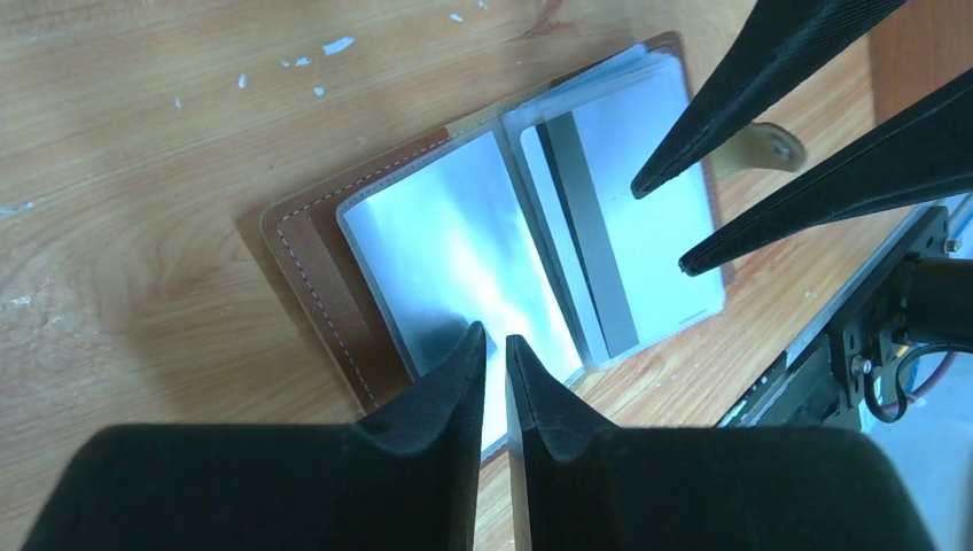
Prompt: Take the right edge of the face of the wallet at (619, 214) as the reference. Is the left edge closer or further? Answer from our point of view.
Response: Closer

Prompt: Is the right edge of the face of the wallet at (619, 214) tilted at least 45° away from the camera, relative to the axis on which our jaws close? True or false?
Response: False

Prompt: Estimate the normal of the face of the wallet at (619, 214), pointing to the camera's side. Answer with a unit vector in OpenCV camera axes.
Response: [0.38, 0.14, -0.91]

